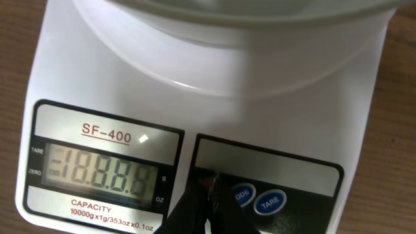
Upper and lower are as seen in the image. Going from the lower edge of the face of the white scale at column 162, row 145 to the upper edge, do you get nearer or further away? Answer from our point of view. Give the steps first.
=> Normal (right, down, forward): x=-0.03, y=0.11, z=-0.99
Result: Nearer.
